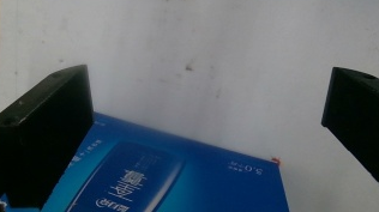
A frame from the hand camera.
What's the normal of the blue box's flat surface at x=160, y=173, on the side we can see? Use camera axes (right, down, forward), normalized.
(0.20, -0.92, -0.33)
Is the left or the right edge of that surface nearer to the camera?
Left
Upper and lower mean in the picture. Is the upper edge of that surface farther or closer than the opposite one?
Farther
